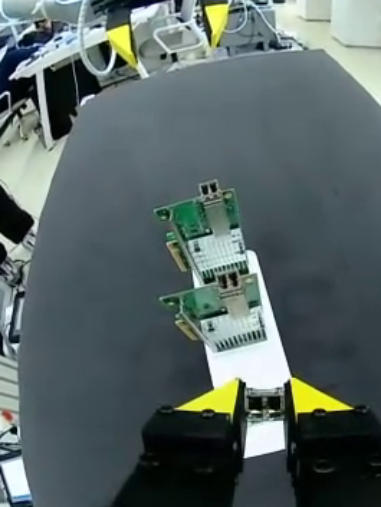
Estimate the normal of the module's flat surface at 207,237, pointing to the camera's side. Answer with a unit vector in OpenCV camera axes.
(0.11, 0.81, -0.57)
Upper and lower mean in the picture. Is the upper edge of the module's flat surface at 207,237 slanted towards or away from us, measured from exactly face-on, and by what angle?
towards us by 52 degrees
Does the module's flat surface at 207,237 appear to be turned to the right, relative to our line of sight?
yes
